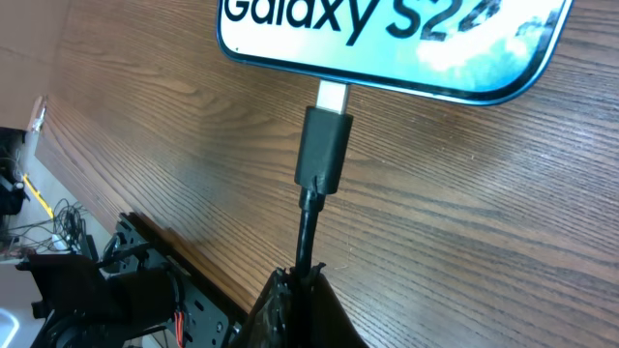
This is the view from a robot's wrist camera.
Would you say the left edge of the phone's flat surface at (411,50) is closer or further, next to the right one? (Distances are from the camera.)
further
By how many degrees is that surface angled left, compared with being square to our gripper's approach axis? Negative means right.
31
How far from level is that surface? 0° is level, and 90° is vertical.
10 deg
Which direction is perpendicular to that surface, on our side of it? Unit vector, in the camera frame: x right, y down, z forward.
(-0.50, 0.12, -0.86)
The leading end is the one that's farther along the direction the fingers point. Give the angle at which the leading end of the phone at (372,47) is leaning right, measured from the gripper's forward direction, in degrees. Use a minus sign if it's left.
-58
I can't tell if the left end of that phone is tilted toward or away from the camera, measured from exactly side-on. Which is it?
away from the camera
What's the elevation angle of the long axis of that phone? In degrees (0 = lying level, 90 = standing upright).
3 deg
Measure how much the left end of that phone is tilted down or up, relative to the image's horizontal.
up by 4 deg
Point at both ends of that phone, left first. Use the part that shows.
(217,36) and (551,61)
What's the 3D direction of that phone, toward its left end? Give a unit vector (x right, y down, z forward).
(-0.85, -0.26, 0.46)
